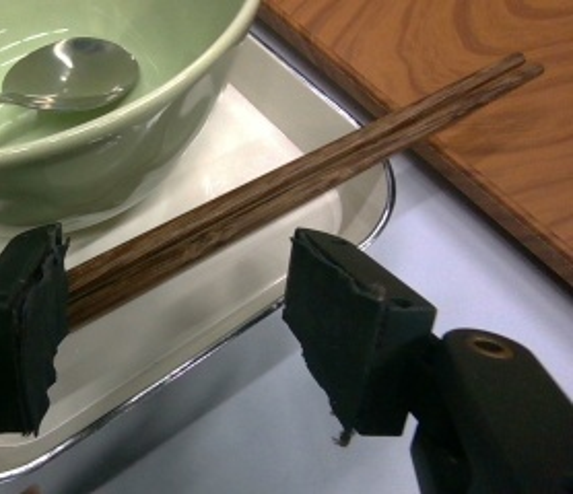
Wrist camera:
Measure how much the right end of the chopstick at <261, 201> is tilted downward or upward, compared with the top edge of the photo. 27 degrees up
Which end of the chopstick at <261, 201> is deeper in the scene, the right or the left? right
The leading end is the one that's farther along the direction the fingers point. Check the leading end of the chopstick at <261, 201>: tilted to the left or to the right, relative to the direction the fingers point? right
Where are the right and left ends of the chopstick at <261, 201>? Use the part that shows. <537, 60> and <59, 304>
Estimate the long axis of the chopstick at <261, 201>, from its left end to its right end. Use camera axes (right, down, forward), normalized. (0.77, -0.44, 0.46)
